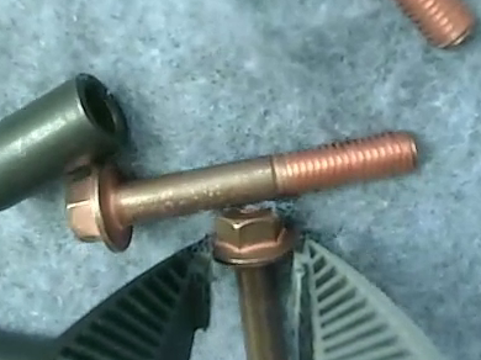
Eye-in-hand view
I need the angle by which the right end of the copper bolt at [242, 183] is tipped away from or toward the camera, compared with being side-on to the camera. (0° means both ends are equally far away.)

toward the camera by 7°

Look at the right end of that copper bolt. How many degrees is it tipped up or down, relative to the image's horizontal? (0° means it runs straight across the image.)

up by 11°

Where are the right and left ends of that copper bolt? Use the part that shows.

[416, 150] and [68, 215]

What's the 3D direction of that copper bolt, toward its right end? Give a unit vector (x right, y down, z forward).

x=0.98, y=-0.18, z=-0.11

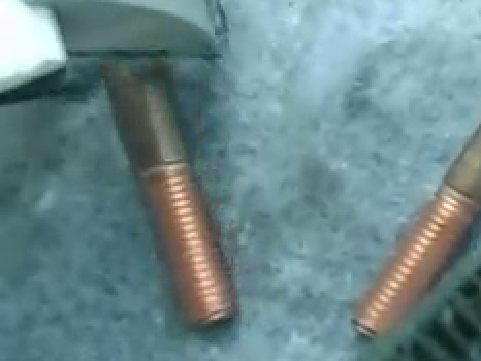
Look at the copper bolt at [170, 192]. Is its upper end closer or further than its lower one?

further

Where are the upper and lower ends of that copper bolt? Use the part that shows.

[126, 58] and [213, 324]

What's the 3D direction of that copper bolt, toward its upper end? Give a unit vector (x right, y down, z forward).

x=-0.30, y=-0.92, z=0.23

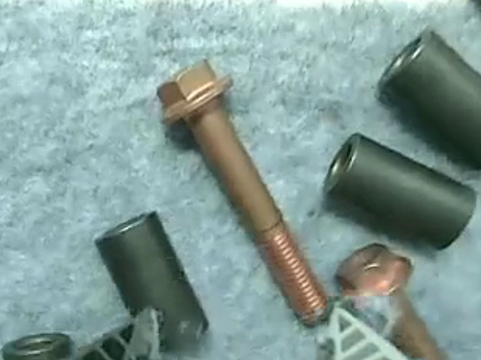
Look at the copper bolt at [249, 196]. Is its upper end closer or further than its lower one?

closer

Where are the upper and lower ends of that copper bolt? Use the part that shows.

[179, 72] and [319, 320]

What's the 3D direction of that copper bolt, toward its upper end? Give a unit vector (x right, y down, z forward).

x=-0.48, y=-0.85, z=-0.21

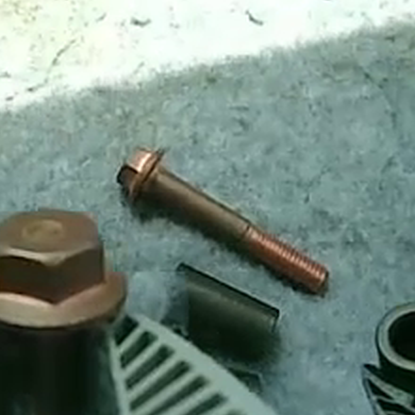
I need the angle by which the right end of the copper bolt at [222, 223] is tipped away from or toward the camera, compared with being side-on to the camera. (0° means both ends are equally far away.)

away from the camera by 2°

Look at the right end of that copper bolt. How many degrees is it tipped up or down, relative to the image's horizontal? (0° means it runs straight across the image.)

down by 31°

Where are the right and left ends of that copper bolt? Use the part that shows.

[327, 285] and [123, 164]

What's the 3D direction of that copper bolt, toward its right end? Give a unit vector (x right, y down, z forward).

x=0.86, y=0.51, z=0.01

